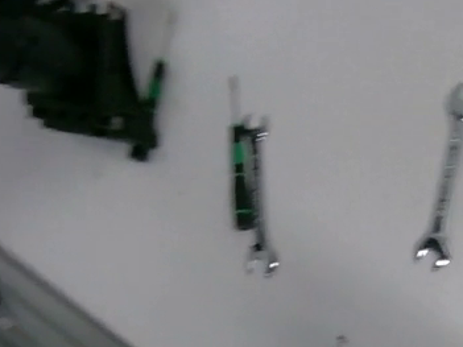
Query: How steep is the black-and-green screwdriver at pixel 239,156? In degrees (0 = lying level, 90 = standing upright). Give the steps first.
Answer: Ends: upper 236,77; lower 242,230
Axis, lower to upper (right, down, forward): x=-0.01, y=-0.92, z=0.38
Up: x=-0.45, y=-0.29, z=-0.85
Result: 3 deg
